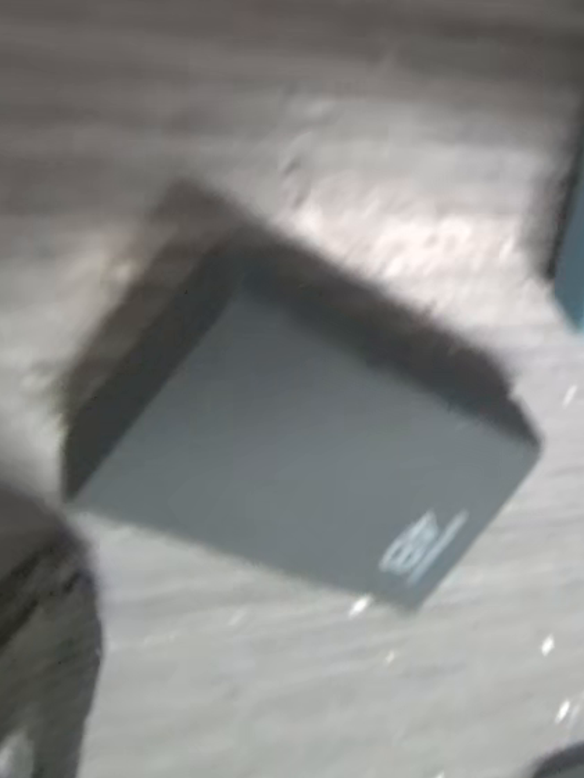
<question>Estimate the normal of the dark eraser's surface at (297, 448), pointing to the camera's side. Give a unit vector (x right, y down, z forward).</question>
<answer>[0.20, 0.65, -0.73]</answer>
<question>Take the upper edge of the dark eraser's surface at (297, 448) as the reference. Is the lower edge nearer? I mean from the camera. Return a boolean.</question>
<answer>False</answer>
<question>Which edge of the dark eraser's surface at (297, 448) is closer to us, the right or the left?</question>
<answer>Left.</answer>
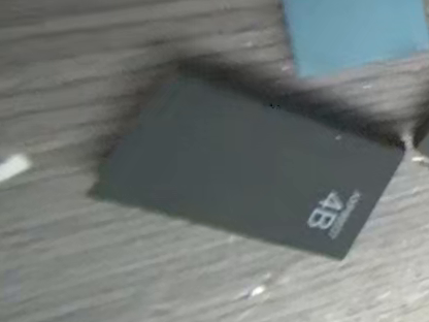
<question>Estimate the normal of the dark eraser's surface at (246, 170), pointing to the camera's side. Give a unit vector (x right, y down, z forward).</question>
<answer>[-0.05, 0.26, -0.96]</answer>
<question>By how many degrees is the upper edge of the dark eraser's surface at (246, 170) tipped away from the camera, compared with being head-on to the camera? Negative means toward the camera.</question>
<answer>-16</answer>
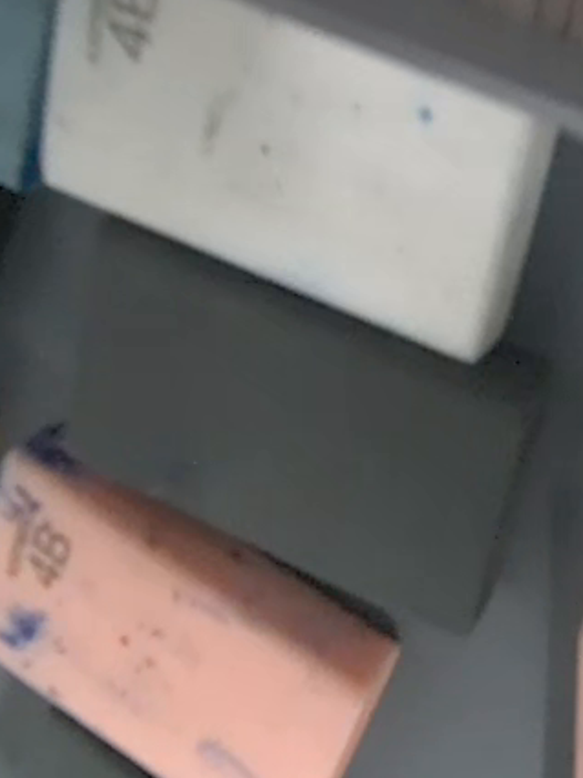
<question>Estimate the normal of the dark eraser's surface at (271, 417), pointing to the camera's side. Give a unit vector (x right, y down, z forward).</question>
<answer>[-0.46, 0.37, -0.81]</answer>
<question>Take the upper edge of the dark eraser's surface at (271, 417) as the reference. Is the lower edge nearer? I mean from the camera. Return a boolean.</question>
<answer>False</answer>
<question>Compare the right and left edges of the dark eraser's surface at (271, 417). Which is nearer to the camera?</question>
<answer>Right.</answer>
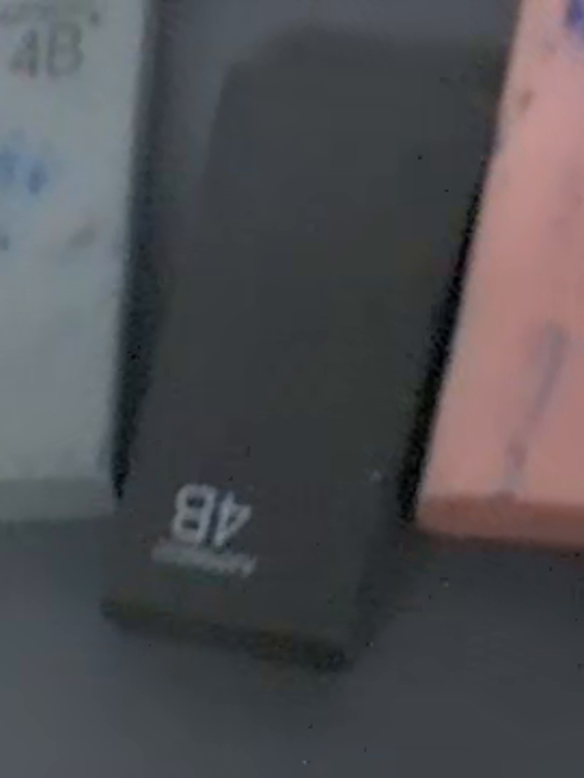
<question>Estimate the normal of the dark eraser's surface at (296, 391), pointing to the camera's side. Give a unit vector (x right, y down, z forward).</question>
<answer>[-0.07, -0.43, -0.90]</answer>
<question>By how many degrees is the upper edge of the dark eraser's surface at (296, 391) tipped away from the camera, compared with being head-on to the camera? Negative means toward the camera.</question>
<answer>25</answer>
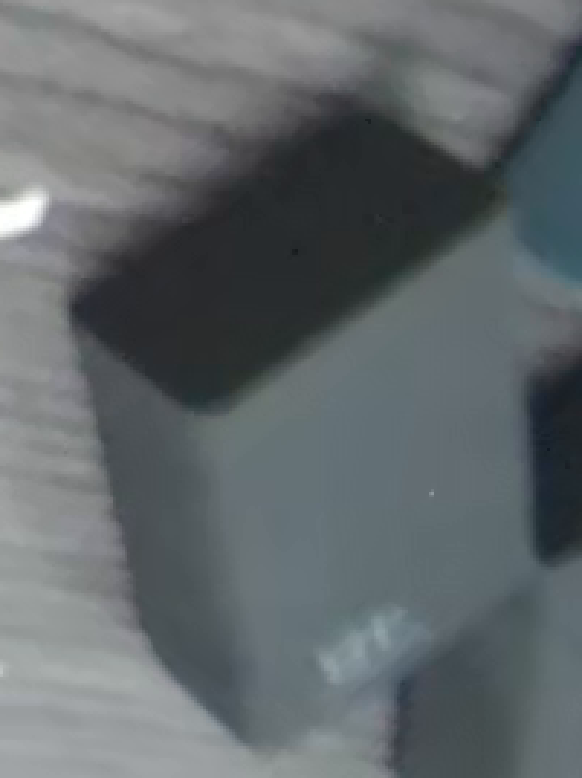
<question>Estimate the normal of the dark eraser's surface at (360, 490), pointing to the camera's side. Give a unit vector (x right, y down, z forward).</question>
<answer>[0.72, 0.59, -0.37]</answer>
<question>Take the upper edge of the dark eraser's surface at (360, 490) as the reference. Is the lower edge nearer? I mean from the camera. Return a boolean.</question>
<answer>False</answer>
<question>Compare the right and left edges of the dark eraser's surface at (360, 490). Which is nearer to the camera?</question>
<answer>Left.</answer>
